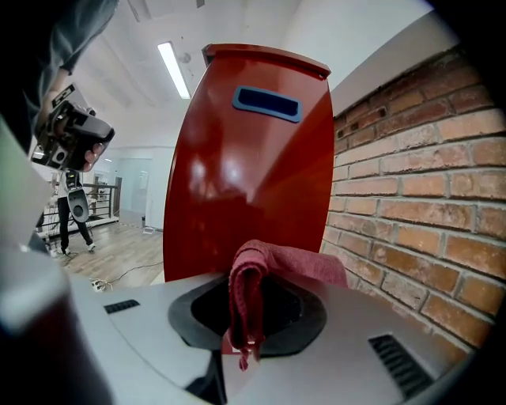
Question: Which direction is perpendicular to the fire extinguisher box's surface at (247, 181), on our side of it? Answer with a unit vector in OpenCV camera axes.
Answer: (0.11, 0.06, -0.99)

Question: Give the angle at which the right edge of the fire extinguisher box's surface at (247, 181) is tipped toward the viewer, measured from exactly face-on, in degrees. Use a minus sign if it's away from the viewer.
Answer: -4

